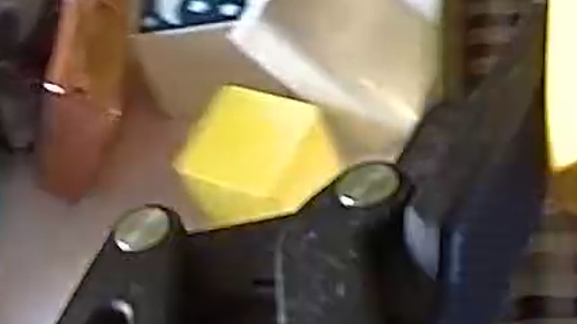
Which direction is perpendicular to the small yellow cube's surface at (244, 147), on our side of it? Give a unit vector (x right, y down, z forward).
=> [-0.27, -0.58, -0.76]
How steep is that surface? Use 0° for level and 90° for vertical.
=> 1 degree.
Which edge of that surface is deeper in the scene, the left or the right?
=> Left.
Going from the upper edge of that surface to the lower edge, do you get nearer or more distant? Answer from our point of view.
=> Nearer.
